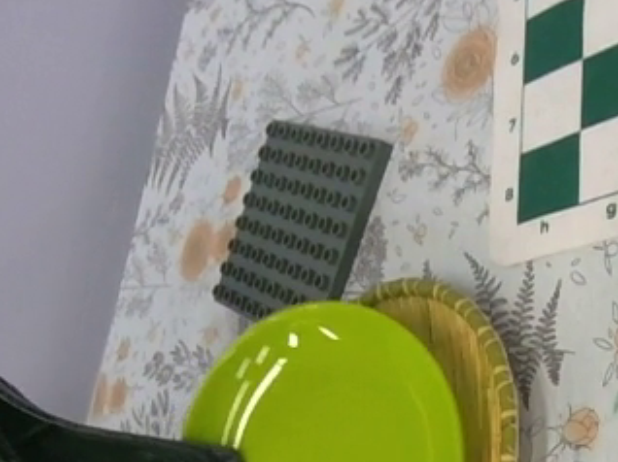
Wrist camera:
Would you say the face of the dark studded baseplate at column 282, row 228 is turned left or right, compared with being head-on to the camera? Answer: Left.
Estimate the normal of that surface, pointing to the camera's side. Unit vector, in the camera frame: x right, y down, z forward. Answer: [-0.80, -0.29, -0.52]
